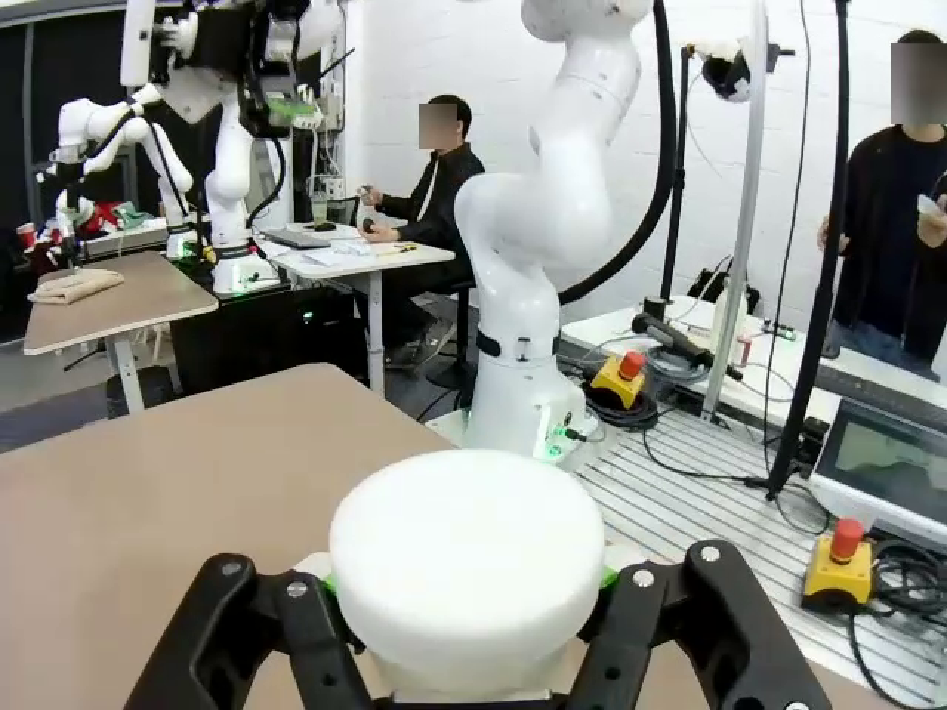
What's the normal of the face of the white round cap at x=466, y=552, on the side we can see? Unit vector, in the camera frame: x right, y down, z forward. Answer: [-0.04, -0.91, -0.42]
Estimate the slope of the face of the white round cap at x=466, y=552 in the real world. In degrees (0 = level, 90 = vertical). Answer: 5°.
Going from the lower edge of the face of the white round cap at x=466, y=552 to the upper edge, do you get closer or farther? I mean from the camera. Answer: Farther.
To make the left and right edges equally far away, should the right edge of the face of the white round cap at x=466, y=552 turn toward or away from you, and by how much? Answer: Turn it 4° away from me.
